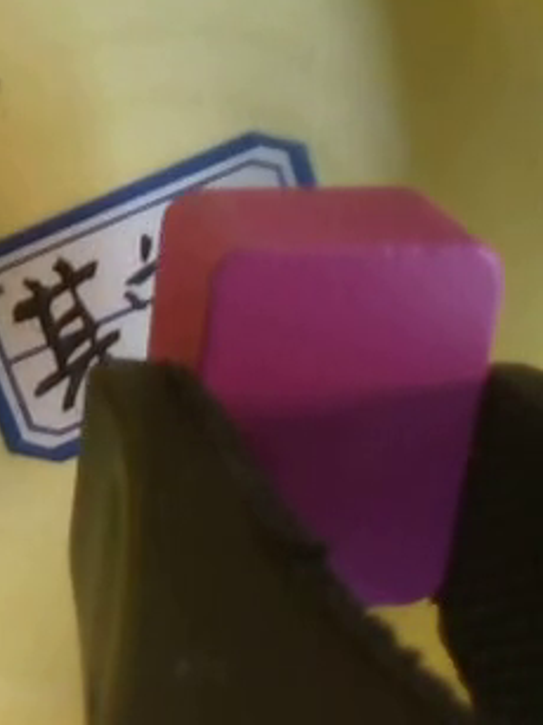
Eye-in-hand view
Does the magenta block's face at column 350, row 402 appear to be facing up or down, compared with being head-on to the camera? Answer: Down
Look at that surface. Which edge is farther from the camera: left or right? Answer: The right edge
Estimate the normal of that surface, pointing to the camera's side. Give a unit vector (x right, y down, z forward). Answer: (0.27, 0.46, -0.84)
